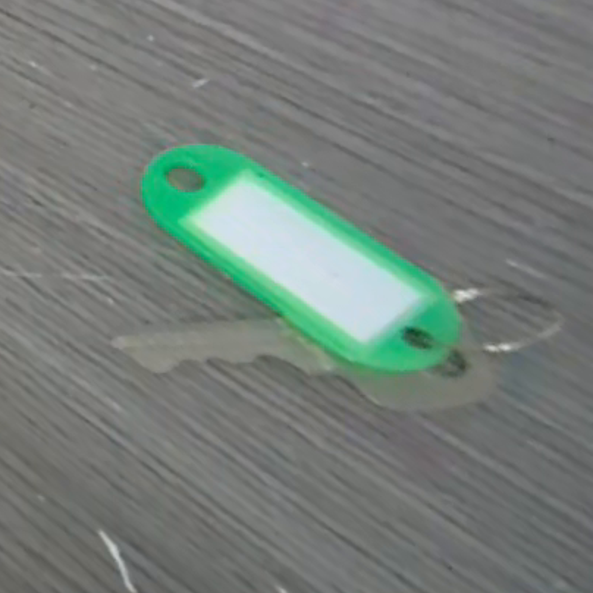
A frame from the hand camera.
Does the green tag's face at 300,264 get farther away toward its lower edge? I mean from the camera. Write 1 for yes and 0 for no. 0
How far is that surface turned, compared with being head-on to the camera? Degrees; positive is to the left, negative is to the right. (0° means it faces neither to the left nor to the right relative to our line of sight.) -17
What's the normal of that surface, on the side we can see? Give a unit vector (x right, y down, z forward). [0.27, -0.37, -0.89]
